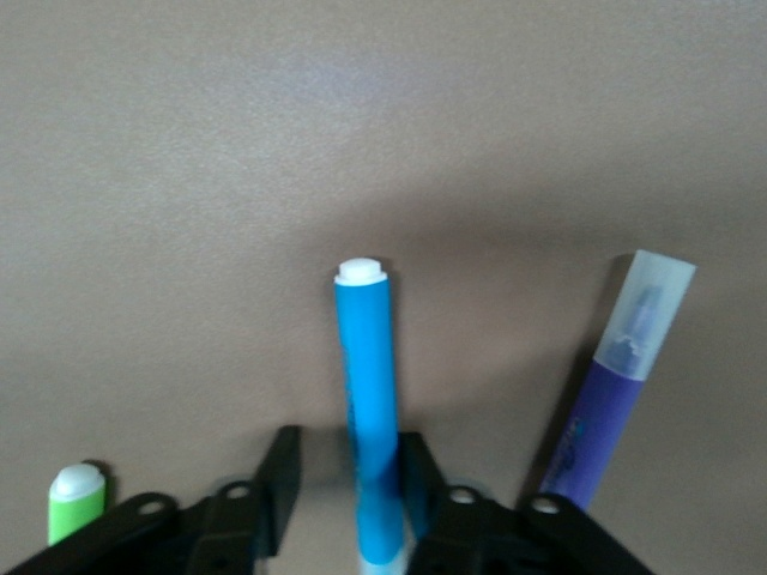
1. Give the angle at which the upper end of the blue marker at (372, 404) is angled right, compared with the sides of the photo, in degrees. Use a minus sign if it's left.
-6
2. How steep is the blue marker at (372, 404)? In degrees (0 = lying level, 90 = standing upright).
1°
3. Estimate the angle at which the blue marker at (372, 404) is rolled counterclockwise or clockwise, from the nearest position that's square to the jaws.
4° counterclockwise
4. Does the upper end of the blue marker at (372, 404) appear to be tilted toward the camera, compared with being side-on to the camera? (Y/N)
Y
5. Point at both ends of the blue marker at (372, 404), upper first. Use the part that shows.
(358, 258) and (389, 573)
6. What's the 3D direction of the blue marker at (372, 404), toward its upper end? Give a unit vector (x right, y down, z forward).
x=-0.08, y=-0.97, z=-0.22
